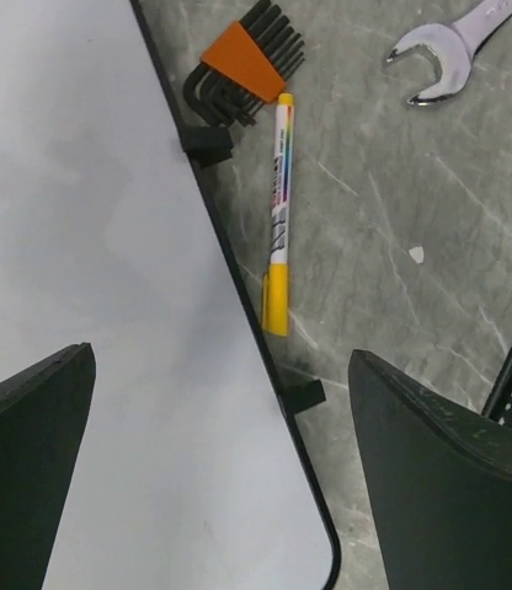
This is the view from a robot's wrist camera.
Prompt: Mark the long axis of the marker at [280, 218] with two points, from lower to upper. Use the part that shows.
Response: [274, 335] and [286, 93]

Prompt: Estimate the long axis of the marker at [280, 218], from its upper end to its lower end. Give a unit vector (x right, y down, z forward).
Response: [-0.05, 1.00, -0.06]

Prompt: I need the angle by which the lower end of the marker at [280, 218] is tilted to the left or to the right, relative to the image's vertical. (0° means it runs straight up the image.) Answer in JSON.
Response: {"direction": "left", "degrees": 3}

